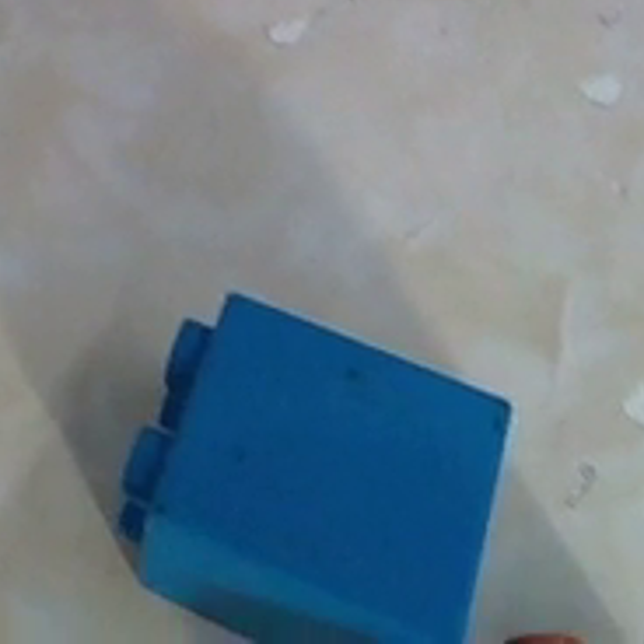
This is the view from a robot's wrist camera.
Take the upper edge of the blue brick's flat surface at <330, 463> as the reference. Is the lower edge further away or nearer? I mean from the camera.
nearer
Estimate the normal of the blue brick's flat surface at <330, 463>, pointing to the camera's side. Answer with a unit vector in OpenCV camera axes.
[0.12, -0.38, -0.92]
